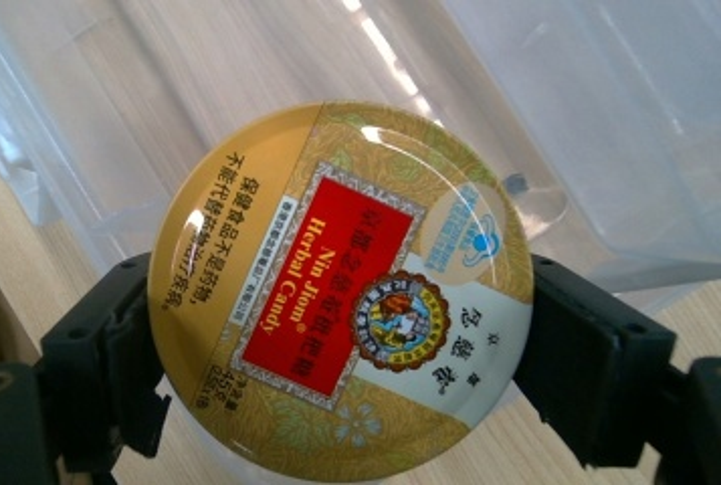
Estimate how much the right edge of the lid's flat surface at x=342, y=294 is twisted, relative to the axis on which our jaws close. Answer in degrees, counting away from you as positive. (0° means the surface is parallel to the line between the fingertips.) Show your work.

Normal (right, down, forward): (0.14, 0.07, -0.99)
Line between the fingertips: (0.99, 0.01, 0.16)
Result: -1

